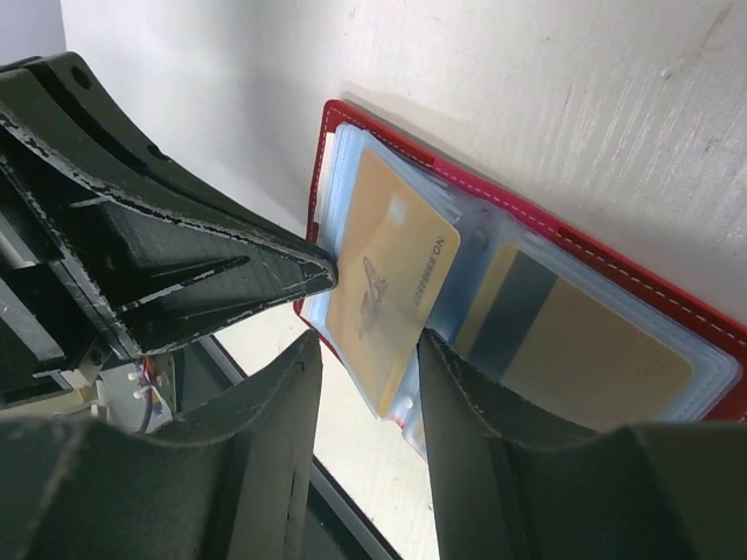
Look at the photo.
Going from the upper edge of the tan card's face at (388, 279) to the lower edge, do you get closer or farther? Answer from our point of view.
farther

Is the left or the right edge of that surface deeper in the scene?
the left edge

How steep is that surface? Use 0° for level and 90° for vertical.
7°

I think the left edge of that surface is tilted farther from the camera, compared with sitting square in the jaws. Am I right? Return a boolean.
true

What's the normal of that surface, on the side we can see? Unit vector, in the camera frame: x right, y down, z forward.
x=-0.81, y=0.13, z=-0.57

